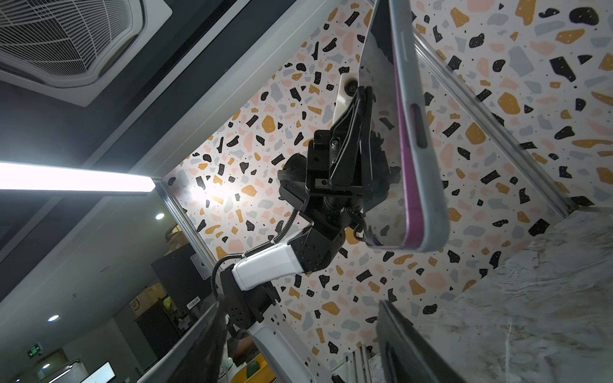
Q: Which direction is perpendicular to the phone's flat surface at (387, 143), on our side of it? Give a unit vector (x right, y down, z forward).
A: x=-1.00, y=-0.02, z=0.03
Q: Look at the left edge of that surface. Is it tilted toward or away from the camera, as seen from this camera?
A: away from the camera
